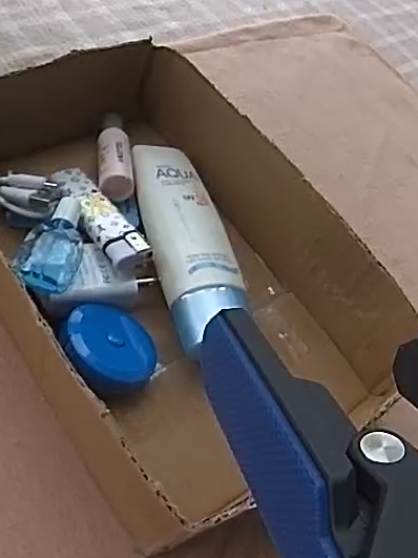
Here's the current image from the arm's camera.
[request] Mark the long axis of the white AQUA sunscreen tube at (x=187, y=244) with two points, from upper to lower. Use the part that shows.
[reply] (x=155, y=139) and (x=217, y=350)
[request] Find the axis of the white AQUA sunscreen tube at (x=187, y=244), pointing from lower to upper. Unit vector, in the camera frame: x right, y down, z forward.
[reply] [-0.25, -0.81, 0.53]
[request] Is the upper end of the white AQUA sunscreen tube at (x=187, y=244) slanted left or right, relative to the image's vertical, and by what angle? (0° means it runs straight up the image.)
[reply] 16 deg left
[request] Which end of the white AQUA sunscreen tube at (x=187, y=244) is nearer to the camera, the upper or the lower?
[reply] lower
